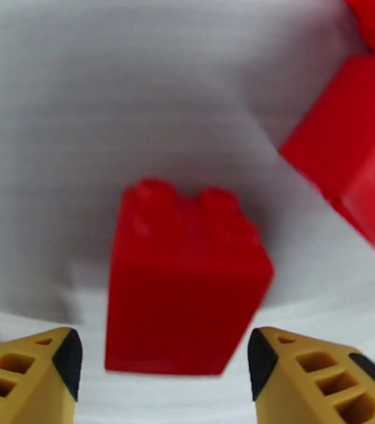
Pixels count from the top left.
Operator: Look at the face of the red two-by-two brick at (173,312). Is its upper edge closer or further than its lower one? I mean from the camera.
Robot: closer
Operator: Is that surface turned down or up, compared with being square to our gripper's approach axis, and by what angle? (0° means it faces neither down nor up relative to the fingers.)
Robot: 2° up
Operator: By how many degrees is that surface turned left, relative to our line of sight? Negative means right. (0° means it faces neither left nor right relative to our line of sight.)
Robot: -7
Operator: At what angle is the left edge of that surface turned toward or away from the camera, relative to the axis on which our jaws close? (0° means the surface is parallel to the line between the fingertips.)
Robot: 1° toward the camera
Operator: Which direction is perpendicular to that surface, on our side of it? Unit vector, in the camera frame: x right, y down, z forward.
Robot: [0.13, 0.43, -0.89]
